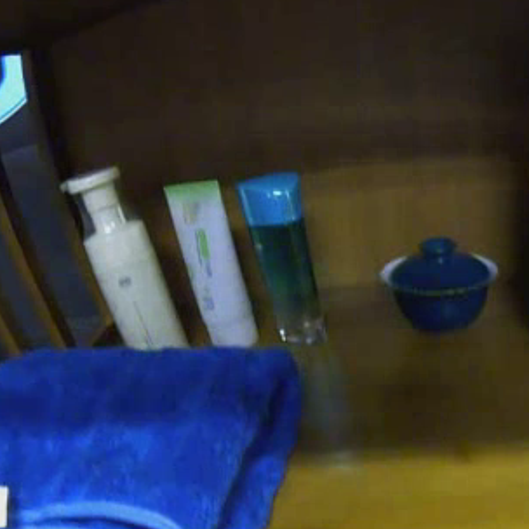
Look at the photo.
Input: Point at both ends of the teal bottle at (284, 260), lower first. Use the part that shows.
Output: (306, 346) and (265, 175)
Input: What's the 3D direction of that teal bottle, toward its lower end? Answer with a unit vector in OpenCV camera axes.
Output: (0.22, 0.88, 0.41)
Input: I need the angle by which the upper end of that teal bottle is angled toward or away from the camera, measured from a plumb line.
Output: 4 deg toward the camera
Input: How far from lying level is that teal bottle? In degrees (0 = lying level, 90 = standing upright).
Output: 86 deg
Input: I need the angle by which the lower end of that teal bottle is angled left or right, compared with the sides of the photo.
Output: 13 deg right
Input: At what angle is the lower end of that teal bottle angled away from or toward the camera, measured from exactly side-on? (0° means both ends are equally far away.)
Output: 25 deg away from the camera
